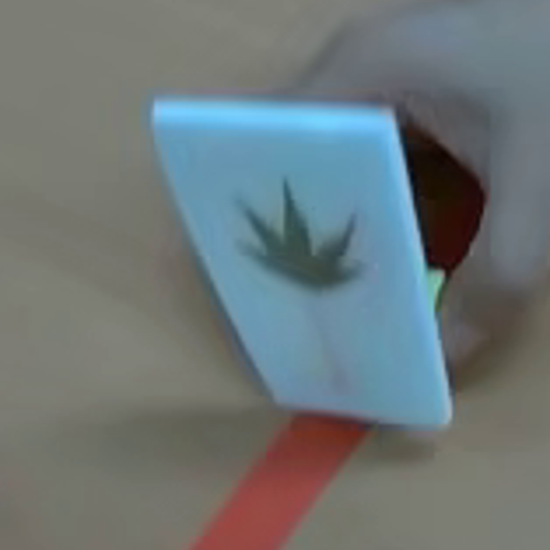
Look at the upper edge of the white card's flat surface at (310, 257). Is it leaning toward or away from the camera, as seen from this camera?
toward the camera
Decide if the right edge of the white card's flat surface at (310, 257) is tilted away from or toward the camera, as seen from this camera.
toward the camera
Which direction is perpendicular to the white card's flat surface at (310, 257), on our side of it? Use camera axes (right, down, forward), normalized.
x=-0.37, y=0.67, z=-0.65
